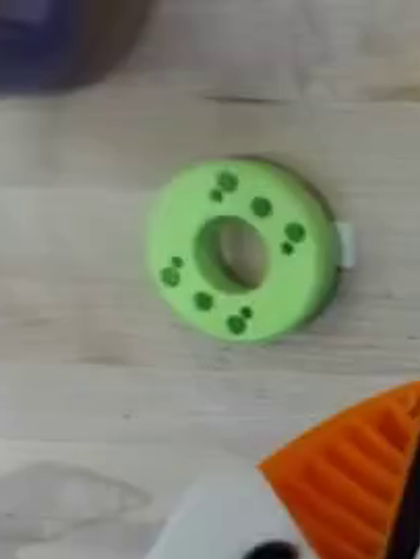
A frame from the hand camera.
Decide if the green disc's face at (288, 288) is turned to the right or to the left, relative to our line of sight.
left
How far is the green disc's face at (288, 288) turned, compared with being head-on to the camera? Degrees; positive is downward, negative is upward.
12
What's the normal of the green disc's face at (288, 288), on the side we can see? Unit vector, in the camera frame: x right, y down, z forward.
(-0.52, 0.17, -0.83)
